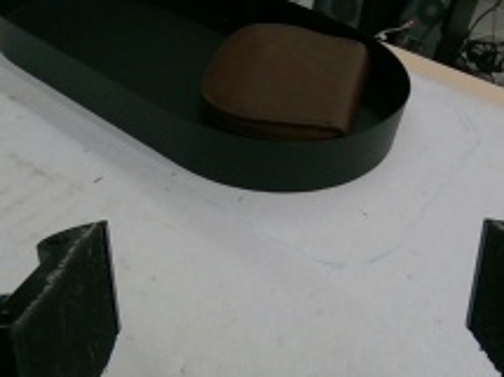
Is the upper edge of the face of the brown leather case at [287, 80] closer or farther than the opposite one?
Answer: Farther.
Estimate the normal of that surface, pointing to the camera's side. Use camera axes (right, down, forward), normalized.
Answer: [0.05, -0.75, -0.66]
